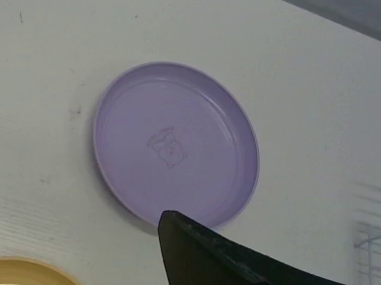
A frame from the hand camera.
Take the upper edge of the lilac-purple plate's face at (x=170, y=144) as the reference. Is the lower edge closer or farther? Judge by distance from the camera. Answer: Closer
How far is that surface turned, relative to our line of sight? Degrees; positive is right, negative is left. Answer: 28
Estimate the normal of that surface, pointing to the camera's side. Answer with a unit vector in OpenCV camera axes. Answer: x=0.49, y=-0.33, z=-0.81
